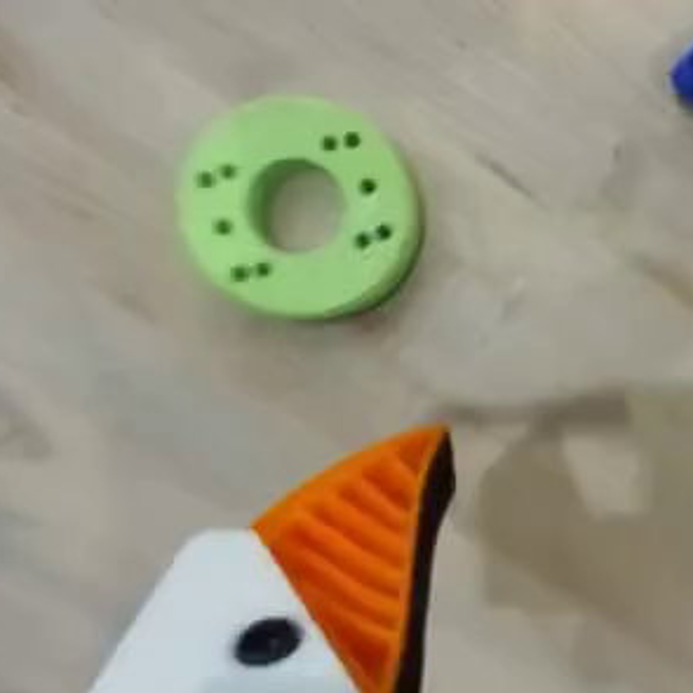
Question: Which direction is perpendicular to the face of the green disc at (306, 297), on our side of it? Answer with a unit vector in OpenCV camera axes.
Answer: x=-0.24, y=-0.04, z=-0.97

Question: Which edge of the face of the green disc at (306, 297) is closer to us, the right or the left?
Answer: right

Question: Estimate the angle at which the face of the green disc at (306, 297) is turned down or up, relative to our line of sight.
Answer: up by 5°

